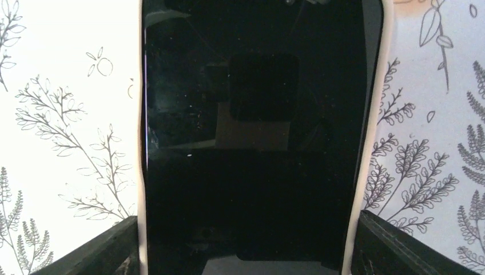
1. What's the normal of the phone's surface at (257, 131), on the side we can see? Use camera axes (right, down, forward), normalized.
x=0.01, y=0.16, z=-0.99
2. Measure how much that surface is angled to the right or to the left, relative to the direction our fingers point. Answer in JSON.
{"direction": "right", "degrees": 3}
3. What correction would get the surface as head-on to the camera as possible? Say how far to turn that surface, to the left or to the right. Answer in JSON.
{"turn": "left", "degrees": 4}
